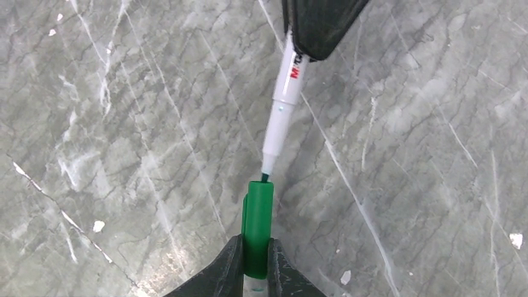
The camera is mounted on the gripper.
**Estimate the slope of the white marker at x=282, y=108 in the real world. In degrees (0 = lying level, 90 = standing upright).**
30 degrees.

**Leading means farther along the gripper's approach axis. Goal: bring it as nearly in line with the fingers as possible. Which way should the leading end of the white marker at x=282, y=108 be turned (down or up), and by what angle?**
Turn it down by 63 degrees.

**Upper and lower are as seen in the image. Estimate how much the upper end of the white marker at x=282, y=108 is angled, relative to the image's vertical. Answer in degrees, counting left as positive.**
-15

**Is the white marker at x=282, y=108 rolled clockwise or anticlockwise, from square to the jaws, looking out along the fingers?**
Clockwise.

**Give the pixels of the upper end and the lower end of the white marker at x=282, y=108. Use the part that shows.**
x=303, y=34 and x=264, y=174

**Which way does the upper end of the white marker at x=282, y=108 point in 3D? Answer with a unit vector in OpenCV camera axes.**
[0.25, -0.94, -0.23]

